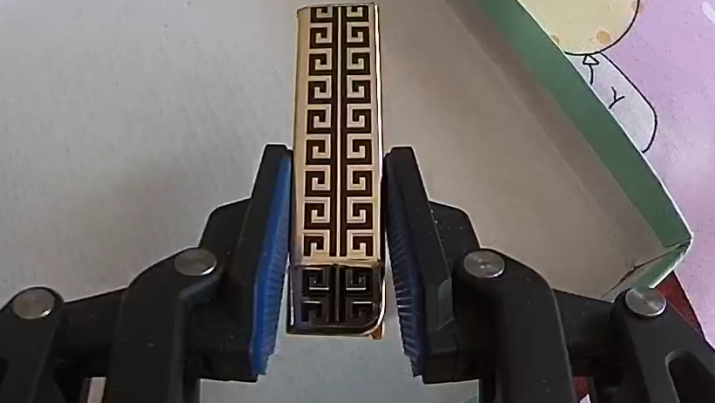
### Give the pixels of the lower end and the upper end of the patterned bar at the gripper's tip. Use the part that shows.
338,337 and 340,3

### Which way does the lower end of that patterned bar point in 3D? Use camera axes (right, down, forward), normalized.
(0.00, 0.98, -0.20)

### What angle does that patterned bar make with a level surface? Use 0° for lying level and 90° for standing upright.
6 degrees

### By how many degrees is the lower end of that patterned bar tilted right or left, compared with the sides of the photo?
0 degrees

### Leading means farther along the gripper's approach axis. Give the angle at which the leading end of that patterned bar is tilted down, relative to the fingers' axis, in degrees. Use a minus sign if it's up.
-45

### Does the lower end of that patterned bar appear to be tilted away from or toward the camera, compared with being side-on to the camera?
toward the camera

